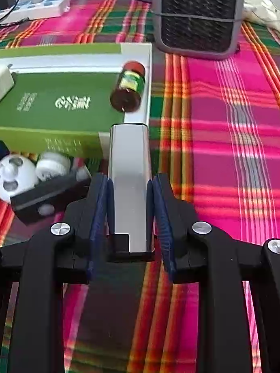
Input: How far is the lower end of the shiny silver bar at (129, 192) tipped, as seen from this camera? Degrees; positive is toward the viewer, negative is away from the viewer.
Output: 21
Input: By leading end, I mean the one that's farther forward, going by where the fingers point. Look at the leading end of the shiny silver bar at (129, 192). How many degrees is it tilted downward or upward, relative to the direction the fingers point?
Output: up by 39°
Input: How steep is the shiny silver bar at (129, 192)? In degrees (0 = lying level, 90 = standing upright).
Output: 9°
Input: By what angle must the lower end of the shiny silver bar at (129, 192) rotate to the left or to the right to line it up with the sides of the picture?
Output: turn it left by 1°
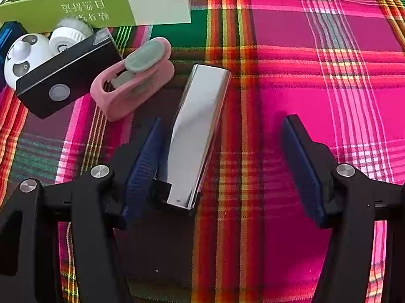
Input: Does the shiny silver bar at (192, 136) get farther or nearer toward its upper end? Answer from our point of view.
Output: farther
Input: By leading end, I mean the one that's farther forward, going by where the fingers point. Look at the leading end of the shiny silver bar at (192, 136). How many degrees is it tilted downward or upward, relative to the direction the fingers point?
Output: up by 40°
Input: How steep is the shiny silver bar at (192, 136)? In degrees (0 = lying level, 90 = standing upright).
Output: 2°
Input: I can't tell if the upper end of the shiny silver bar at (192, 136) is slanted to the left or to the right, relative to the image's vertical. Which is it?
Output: right
